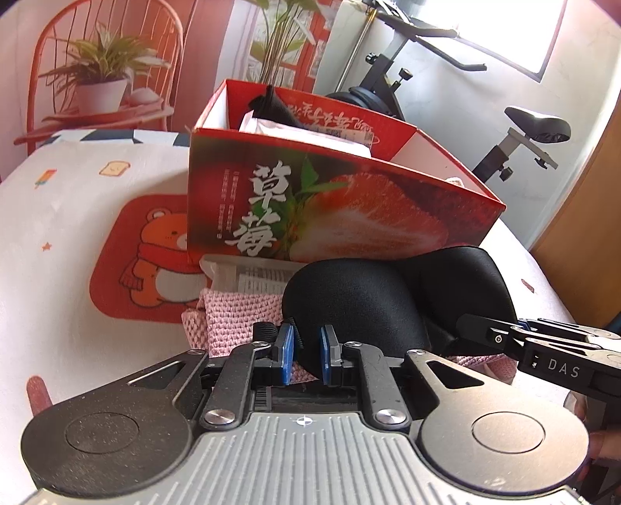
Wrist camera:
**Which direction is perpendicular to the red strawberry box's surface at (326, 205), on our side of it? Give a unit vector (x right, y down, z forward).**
x=0.15, y=0.67, z=-0.73

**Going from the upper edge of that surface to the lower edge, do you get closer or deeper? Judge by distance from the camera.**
Deeper.

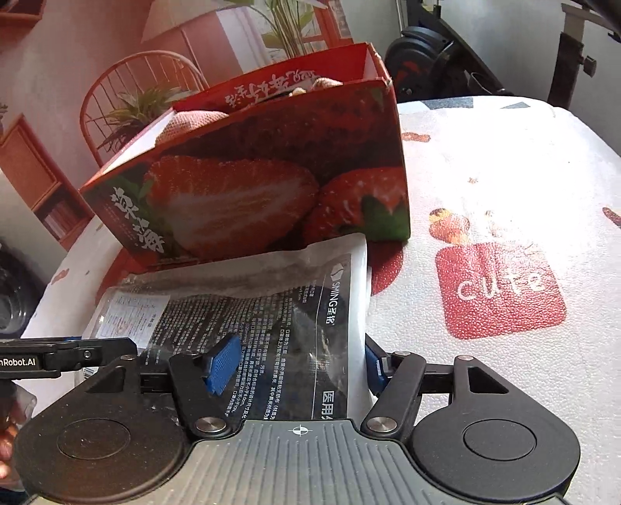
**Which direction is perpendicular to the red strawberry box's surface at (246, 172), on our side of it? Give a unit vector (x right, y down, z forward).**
x=-0.15, y=0.73, z=-0.66

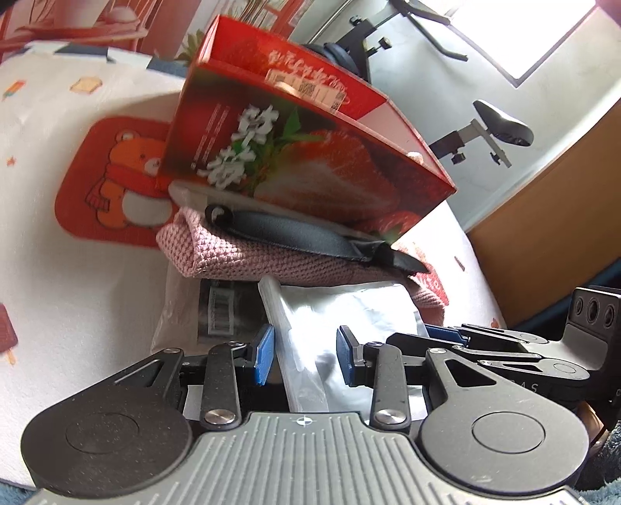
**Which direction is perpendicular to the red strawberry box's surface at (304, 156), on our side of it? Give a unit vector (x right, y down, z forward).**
x=0.19, y=0.82, z=-0.55

